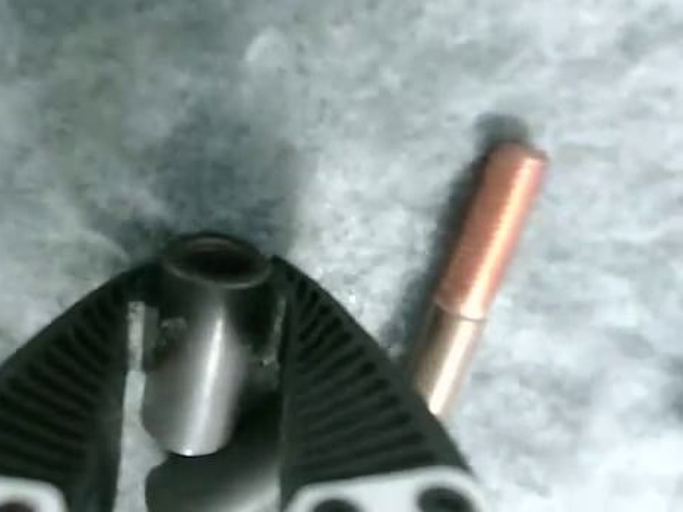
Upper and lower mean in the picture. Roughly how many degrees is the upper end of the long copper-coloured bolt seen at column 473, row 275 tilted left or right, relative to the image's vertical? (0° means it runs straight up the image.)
right by 21°
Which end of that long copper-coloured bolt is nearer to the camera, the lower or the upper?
the upper end
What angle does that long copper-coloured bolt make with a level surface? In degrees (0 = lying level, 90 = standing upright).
2°
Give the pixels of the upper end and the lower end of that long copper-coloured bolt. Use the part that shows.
column 523, row 144 and column 422, row 408
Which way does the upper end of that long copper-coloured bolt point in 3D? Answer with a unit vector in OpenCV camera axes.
[0.27, -0.87, -0.41]
